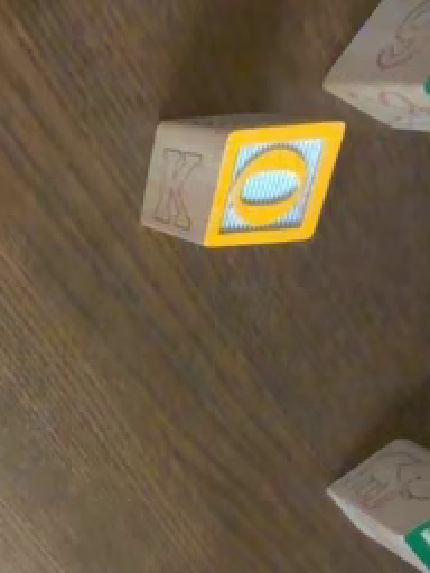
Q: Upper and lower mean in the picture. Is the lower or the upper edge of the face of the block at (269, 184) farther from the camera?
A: Lower.
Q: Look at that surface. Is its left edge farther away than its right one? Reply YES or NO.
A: NO
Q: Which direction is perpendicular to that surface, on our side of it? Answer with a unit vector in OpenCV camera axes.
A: x=0.56, y=0.29, z=-0.77
